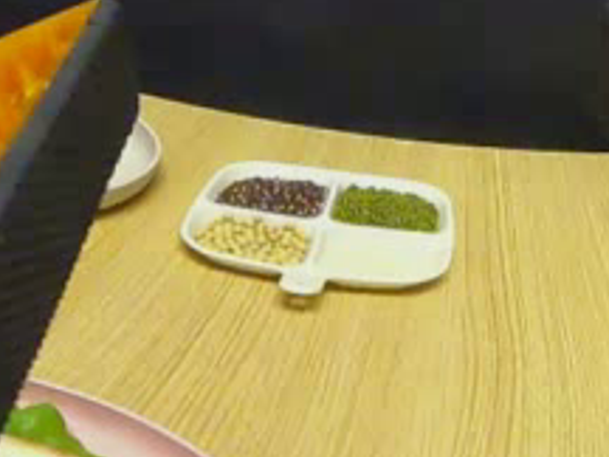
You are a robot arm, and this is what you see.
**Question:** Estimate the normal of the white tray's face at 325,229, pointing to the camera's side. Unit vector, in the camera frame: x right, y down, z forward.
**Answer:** [0.10, -0.83, -0.56]

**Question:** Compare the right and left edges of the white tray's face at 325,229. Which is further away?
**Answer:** right

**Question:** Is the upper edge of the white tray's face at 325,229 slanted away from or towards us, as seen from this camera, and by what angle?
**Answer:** 56 degrees away

